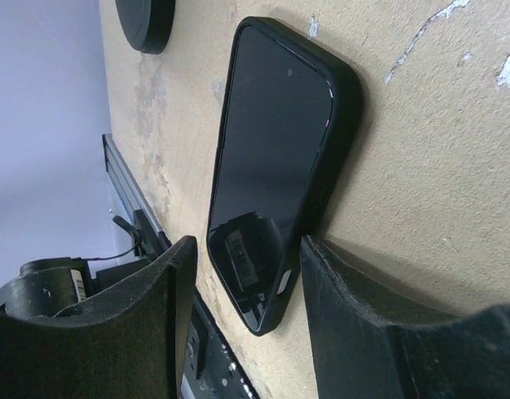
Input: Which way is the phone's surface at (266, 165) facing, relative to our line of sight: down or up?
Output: Down.
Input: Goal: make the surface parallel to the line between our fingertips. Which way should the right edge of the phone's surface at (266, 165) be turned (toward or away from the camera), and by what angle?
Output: Turn it 58° away from the camera.
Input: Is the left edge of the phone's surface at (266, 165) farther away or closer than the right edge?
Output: Farther away.
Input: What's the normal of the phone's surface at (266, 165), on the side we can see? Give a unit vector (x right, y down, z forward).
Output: [-0.85, 0.19, -0.49]
